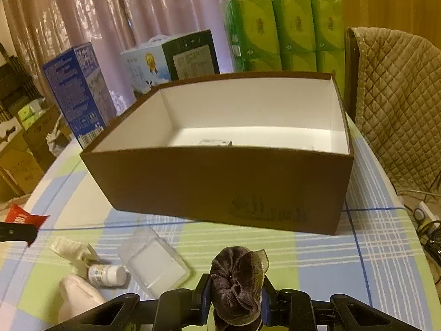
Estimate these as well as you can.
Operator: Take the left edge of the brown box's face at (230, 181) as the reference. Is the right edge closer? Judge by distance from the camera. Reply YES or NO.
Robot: YES
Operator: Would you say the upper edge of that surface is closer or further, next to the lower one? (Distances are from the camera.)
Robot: closer
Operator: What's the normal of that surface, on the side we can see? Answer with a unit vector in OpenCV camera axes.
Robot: x=-0.30, y=0.63, z=-0.72
